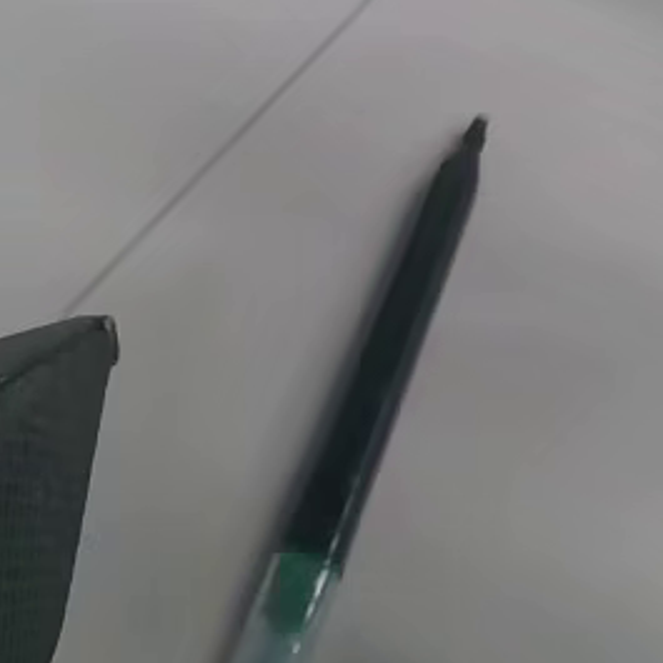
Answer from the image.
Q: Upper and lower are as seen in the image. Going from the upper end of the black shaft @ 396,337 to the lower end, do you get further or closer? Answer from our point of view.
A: Closer.
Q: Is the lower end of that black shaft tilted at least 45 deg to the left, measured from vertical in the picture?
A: No.
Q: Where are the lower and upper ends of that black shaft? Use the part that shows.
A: 305,559 and 484,118
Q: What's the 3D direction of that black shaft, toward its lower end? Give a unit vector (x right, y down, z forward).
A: (-0.35, 0.77, -0.53)
